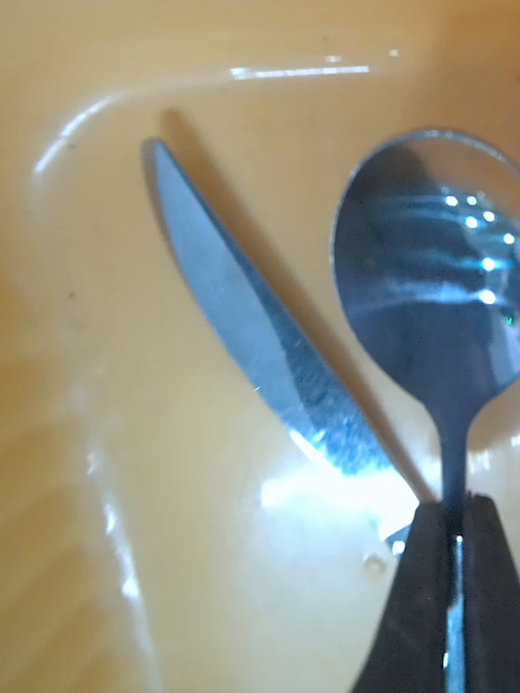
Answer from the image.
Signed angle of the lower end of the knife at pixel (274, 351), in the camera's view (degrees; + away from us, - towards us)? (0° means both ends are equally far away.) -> 13
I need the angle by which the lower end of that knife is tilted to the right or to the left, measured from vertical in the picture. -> right by 34°
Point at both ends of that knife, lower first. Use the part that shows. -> (407, 545) and (136, 147)
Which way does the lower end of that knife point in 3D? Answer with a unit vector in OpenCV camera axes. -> x=0.57, y=0.80, z=0.16
